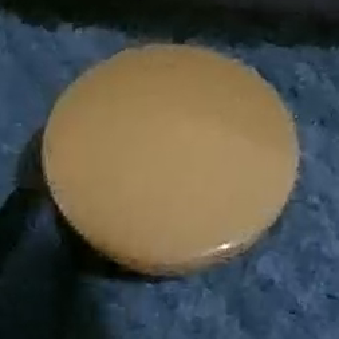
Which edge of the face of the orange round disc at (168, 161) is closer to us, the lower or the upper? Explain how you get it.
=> Normal (right, down, forward): [-0.12, -0.41, -0.91]
Result: lower
